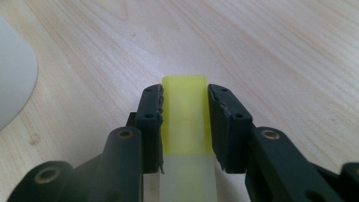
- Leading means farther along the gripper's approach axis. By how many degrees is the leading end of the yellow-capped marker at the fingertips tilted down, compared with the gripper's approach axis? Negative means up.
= -45
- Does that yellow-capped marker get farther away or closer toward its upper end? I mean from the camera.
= Farther away
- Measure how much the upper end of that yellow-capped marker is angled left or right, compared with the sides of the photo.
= Left by 3 deg
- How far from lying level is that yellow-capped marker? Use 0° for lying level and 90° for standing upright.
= 2 deg
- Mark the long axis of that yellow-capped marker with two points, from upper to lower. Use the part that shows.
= 183,75 and 191,201
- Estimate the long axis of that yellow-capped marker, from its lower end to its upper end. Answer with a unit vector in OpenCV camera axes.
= [-0.04, -0.91, 0.40]
